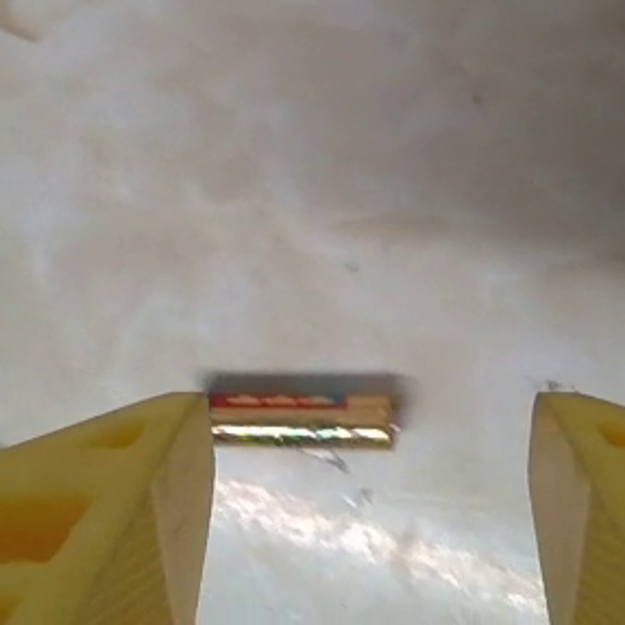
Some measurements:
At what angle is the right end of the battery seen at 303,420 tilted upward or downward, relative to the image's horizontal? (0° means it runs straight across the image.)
Down by 1 degree.
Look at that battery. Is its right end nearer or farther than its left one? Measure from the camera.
Nearer.
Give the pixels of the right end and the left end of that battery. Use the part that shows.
397,422 and 208,418
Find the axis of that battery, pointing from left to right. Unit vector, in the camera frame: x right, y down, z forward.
(0.96, 0.00, -0.29)
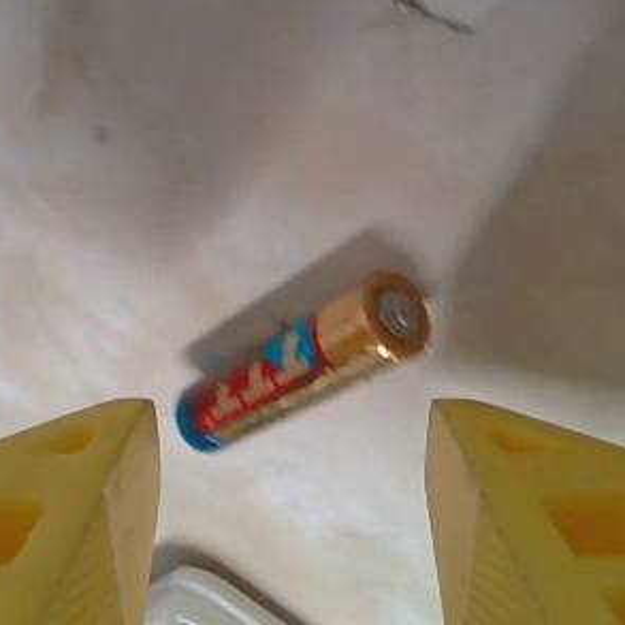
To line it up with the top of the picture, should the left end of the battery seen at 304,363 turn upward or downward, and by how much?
Turn it up by 28 degrees.
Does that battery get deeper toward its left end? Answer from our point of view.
Yes.
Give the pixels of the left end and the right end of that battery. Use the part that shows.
179,430 and 424,298
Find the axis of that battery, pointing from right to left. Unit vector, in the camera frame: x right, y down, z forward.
(-0.63, 0.37, 0.69)
